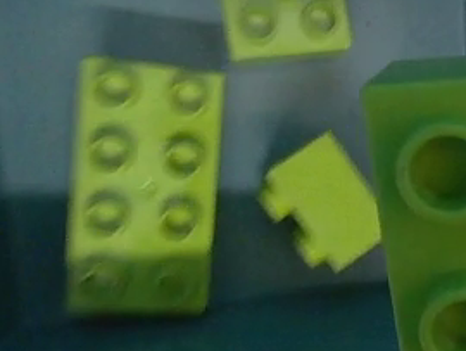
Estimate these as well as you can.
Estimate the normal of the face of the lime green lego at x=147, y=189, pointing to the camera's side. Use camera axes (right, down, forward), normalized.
x=-0.01, y=0.04, z=-1.00
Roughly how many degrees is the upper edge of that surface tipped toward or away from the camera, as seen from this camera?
4 degrees toward.
